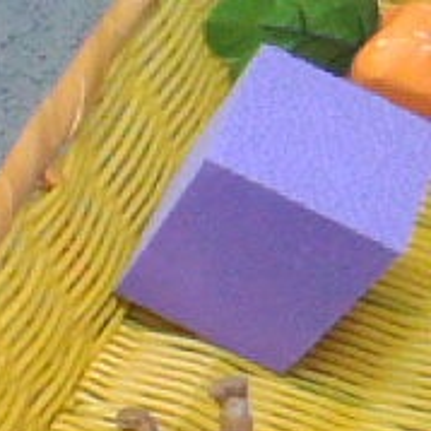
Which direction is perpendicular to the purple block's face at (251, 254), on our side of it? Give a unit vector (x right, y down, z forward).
x=-0.23, y=0.57, z=-0.79

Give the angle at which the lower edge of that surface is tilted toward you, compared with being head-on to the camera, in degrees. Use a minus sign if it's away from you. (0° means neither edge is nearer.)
-37

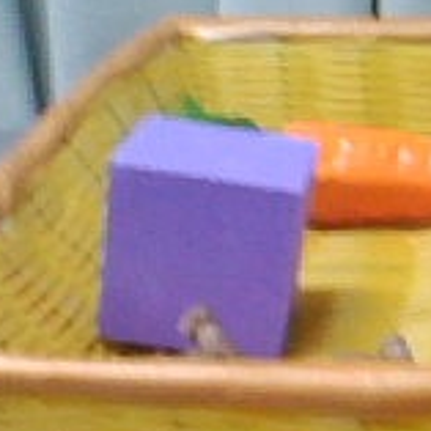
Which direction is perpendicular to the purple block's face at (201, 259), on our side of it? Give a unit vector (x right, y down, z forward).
x=-0.15, y=0.29, z=-0.94

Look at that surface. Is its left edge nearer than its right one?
no

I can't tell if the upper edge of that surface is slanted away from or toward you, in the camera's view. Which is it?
toward me

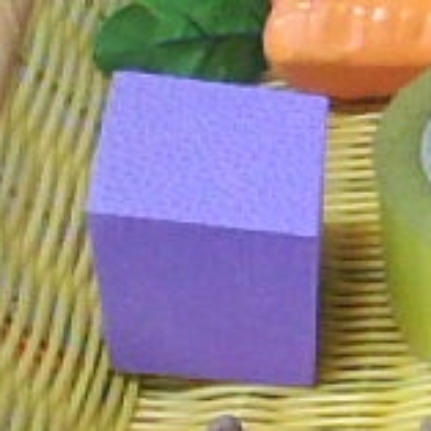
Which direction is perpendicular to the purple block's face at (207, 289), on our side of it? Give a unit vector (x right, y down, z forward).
x=-0.09, y=0.63, z=-0.77

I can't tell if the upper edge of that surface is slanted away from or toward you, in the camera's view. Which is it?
toward me

